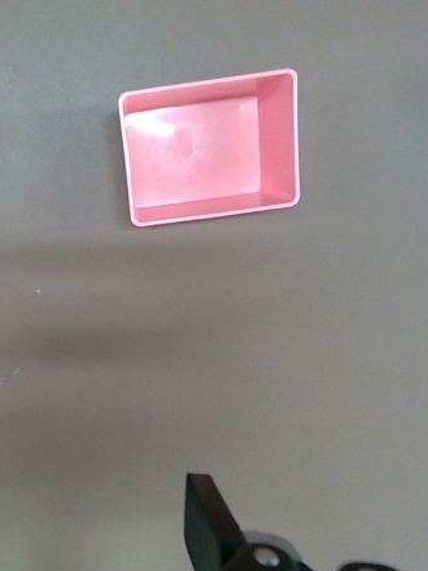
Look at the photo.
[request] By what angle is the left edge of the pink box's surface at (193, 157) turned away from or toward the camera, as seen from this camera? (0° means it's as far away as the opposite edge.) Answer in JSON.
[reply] {"direction": "toward", "degrees": 13}
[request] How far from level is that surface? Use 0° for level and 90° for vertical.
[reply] 1 deg
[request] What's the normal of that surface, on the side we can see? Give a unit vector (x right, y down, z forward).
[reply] [0.26, 0.23, -0.94]
